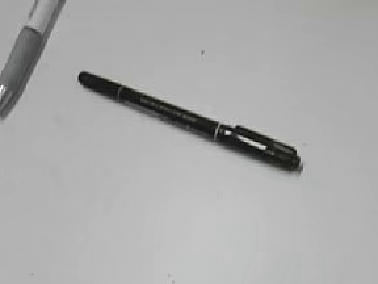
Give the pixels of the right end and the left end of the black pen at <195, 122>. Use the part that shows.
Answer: <302, 163> and <77, 77>
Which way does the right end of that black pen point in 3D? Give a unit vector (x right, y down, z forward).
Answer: [0.87, 0.32, -0.38]
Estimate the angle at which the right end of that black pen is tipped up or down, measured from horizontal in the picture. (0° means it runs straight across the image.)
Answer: 21 deg down.
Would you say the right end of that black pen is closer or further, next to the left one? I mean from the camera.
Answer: Closer.
